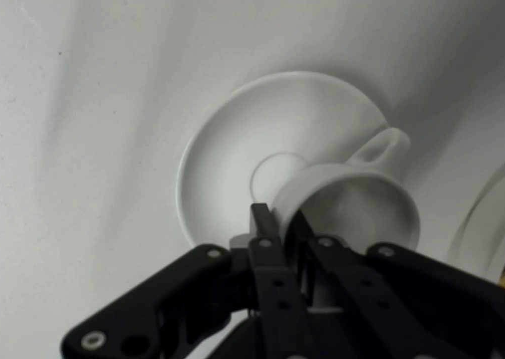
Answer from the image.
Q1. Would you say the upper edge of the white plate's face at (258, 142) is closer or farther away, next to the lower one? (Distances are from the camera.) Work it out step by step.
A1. Normal (right, down, forward): [0.24, 0.38, -0.89]
Result: closer

